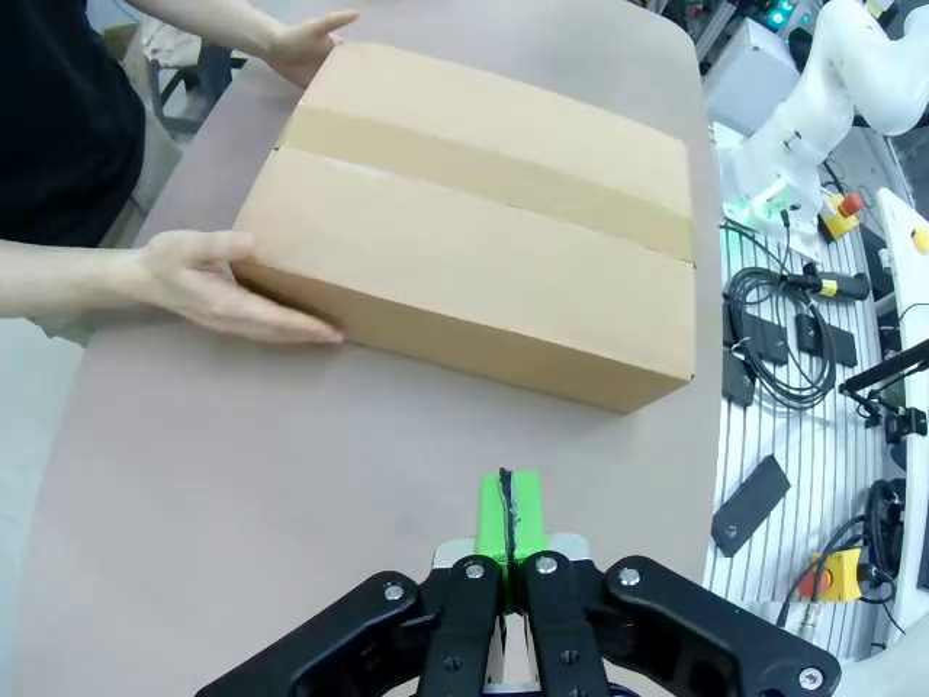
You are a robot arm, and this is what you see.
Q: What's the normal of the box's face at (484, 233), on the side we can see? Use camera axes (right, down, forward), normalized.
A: x=0.20, y=-0.33, z=-0.92
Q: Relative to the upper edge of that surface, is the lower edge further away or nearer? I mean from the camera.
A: Nearer.
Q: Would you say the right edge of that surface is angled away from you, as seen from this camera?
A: Yes.
